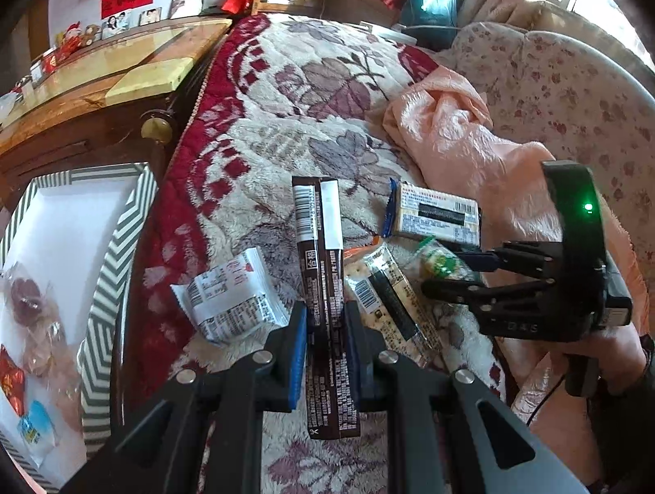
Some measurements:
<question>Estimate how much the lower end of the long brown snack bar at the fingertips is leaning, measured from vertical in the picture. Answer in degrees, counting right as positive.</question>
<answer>3</answer>
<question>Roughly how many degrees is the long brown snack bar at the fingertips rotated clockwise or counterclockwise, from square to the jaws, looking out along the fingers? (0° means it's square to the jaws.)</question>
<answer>Counterclockwise by 4 deg</answer>
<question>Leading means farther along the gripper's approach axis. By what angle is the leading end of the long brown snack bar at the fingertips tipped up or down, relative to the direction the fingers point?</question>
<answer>Up by 59 deg</answer>
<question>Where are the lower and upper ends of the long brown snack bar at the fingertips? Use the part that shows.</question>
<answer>(331, 439) and (316, 174)</answer>
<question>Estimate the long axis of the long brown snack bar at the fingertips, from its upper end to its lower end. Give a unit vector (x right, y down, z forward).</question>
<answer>[0.06, 0.96, -0.26]</answer>
